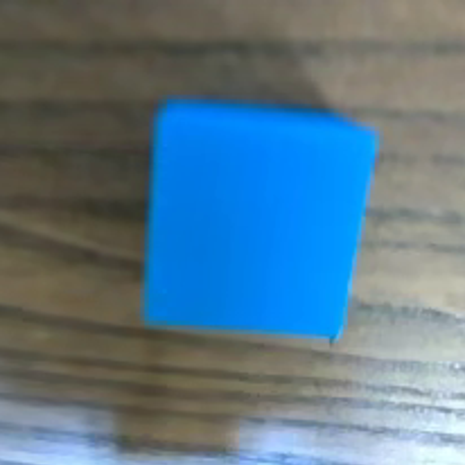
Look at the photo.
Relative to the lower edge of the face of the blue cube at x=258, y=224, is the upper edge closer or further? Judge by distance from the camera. Closer.
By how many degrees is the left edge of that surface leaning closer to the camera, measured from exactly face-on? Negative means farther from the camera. 3
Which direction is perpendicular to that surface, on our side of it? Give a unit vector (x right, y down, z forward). [0.02, 0.17, -0.99]
